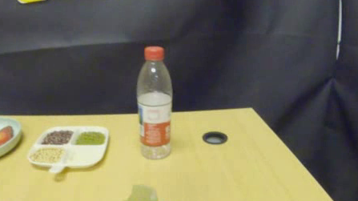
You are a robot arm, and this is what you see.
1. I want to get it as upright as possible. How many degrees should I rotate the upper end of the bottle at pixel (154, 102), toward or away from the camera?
Turn it toward the camera by 6°
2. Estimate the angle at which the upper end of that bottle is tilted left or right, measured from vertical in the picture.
Left by 1°
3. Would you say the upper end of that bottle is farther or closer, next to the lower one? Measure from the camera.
Closer
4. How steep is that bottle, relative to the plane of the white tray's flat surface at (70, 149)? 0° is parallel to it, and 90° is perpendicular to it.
83°
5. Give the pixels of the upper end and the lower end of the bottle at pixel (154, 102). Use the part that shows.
(153, 46) and (156, 159)
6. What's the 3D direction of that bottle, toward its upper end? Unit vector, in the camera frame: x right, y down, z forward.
x=0.01, y=-0.96, z=-0.28
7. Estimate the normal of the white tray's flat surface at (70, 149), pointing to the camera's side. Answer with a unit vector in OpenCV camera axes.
x=0.01, y=-0.92, z=-0.40
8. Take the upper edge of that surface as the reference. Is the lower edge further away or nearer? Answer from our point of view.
Nearer
